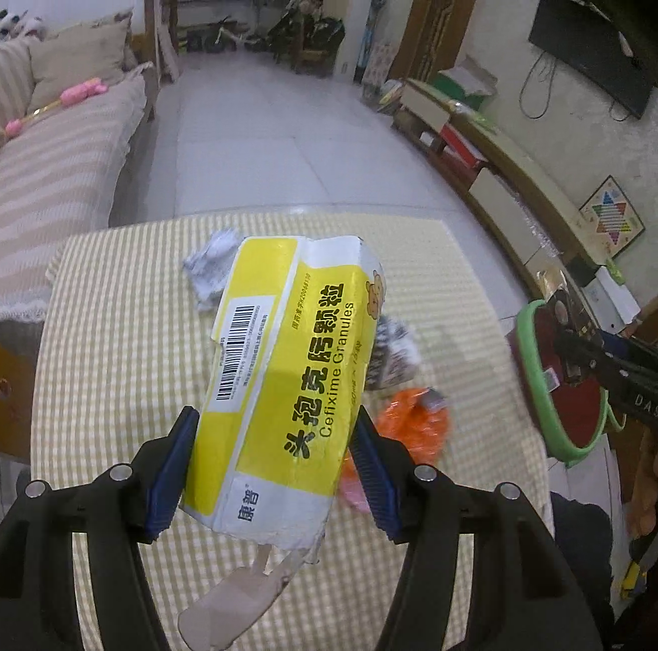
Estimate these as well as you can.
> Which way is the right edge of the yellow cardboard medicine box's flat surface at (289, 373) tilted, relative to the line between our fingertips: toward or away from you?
toward
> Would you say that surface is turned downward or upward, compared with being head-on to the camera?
up
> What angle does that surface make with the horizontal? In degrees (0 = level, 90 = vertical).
14°
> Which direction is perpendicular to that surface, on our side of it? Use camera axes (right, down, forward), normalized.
[0.03, -0.45, -0.89]
